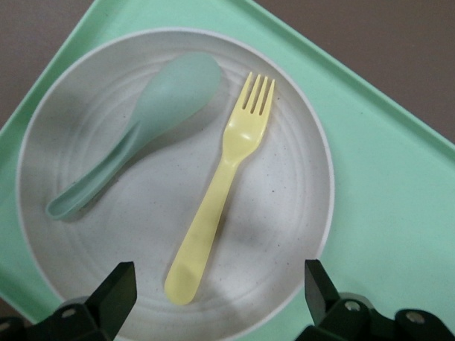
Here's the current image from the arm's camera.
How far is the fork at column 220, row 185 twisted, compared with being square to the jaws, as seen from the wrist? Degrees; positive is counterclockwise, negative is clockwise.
-24
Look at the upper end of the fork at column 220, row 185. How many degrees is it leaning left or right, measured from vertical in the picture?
23° right
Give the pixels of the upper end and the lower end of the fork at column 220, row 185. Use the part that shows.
column 266, row 76 and column 171, row 302
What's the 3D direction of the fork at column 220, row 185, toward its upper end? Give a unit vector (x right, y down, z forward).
[0.39, -0.92, -0.04]
